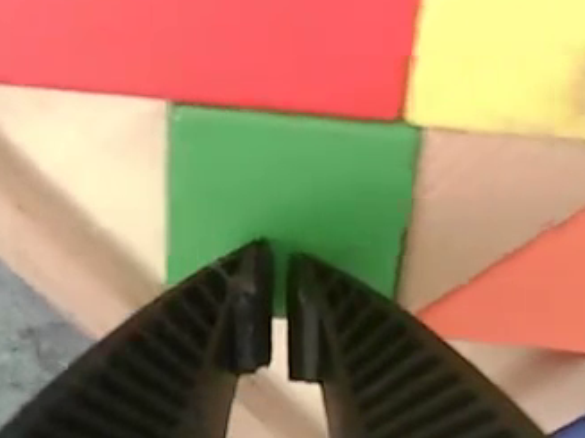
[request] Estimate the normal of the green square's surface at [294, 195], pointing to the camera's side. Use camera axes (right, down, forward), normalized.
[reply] x=-0.07, y=0.56, z=-0.83
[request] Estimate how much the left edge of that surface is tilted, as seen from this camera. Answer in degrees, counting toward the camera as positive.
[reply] -4
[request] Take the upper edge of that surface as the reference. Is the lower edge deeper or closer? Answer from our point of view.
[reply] deeper
